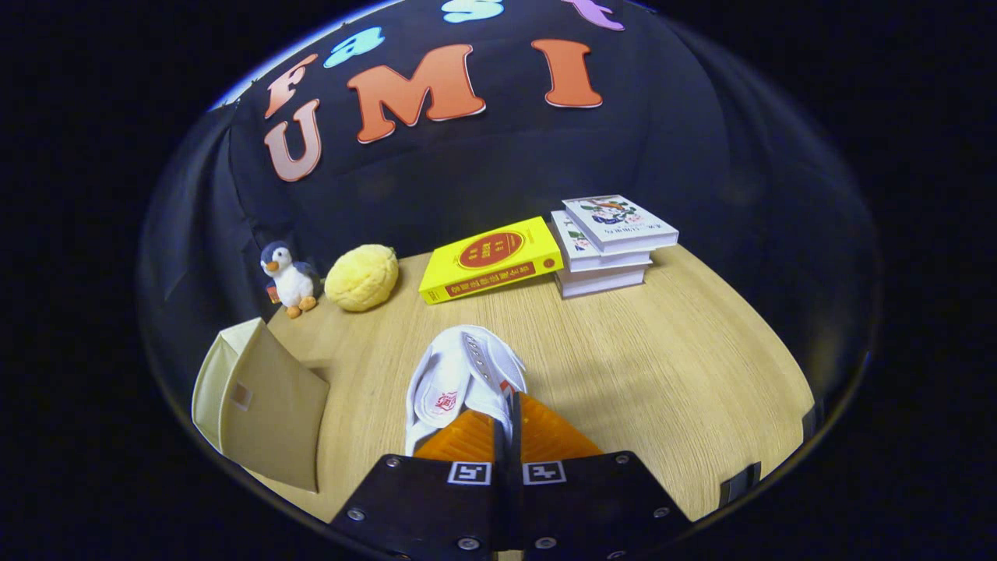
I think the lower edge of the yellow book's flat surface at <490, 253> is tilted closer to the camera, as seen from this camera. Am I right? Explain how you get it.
Normal (right, down, forward): (-0.32, -0.76, -0.57)
Result: Yes.

